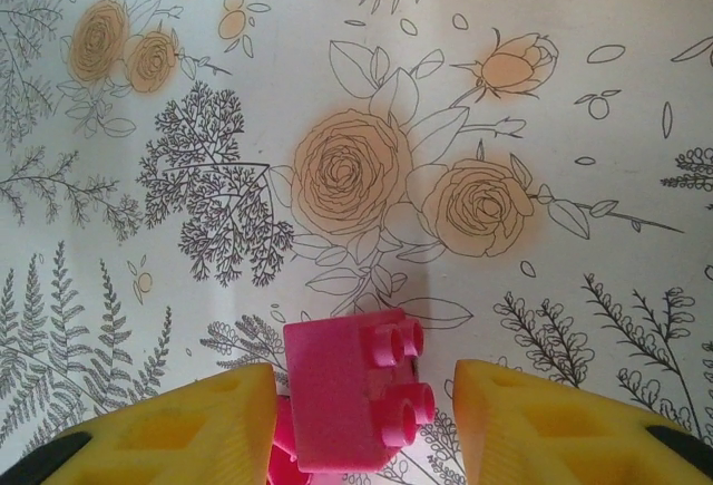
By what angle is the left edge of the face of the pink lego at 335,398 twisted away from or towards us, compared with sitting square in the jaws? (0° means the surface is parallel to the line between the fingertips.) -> Away by 20 degrees.
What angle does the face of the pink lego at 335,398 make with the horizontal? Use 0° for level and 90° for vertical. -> 9 degrees.
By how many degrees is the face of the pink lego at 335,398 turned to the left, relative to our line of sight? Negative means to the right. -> 23
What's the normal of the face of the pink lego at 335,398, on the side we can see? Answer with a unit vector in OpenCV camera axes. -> (-0.35, -0.23, -0.91)
